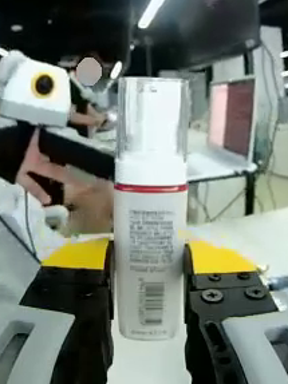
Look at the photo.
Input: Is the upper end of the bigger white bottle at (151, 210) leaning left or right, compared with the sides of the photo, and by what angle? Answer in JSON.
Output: {"direction": "right", "degrees": 2}
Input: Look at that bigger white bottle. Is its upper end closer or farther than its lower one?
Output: Closer
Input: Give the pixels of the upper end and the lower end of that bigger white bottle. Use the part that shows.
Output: (156, 78) and (146, 339)
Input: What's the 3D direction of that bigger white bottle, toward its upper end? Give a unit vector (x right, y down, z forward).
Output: (0.03, -0.98, -0.20)
